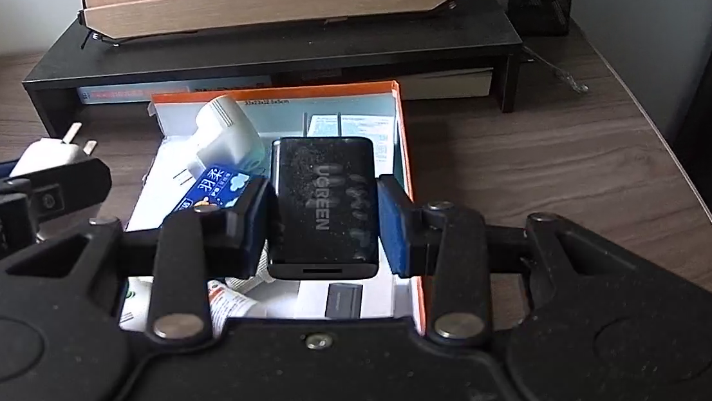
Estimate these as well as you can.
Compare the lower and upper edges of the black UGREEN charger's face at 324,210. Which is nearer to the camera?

lower

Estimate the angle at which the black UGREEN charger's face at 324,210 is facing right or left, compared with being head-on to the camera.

0°

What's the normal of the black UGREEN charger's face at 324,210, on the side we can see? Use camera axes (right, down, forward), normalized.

(0.05, -0.34, -0.94)

